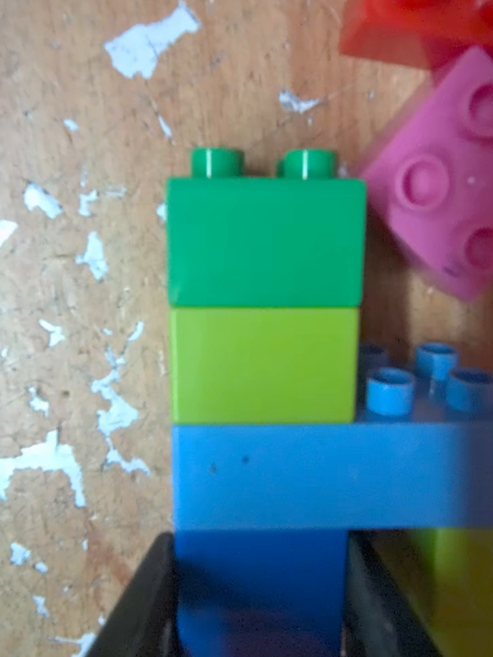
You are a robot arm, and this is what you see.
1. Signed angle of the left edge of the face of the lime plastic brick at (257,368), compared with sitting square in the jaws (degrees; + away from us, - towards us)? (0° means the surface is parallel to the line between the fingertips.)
-3
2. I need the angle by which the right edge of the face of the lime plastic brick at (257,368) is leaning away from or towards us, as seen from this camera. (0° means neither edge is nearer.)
Away by 2 degrees.
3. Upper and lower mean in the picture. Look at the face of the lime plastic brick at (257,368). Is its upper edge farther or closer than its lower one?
Closer.
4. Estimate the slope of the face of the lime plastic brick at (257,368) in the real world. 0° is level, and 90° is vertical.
2 degrees.
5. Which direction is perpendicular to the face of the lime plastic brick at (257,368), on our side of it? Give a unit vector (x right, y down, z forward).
x=0.01, y=0.21, z=-0.98
